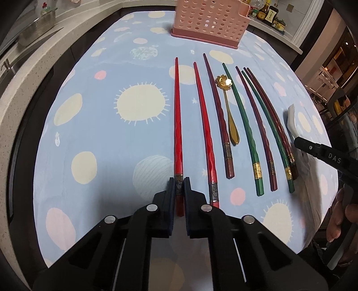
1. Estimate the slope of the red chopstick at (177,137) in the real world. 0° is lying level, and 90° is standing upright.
1 degree
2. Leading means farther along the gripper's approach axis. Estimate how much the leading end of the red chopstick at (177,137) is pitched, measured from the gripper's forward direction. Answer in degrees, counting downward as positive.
-50
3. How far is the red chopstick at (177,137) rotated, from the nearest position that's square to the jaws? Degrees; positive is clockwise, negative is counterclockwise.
-2
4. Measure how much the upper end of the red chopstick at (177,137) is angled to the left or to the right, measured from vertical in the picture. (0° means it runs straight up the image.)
1 degree to the left
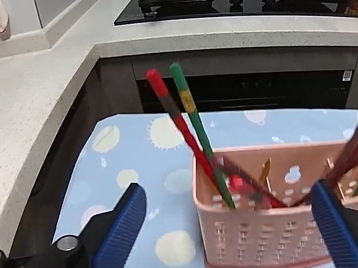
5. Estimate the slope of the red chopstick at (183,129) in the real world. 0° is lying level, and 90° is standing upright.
67 degrees
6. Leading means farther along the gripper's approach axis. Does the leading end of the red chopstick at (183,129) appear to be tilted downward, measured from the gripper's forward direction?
yes
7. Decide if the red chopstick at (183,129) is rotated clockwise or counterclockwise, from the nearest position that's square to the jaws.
counterclockwise
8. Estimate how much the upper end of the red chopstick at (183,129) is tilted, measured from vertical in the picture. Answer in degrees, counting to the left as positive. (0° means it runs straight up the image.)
31
